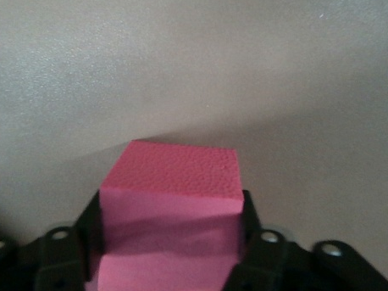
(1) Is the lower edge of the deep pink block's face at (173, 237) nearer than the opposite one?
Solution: No.
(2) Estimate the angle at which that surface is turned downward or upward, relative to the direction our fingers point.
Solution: 8 deg down.
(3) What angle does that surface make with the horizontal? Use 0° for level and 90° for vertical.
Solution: 2 deg.
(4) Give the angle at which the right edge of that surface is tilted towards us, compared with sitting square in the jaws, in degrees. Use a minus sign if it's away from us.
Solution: 3
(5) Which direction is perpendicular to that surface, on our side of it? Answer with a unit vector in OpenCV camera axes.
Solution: [-0.05, 0.38, -0.93]
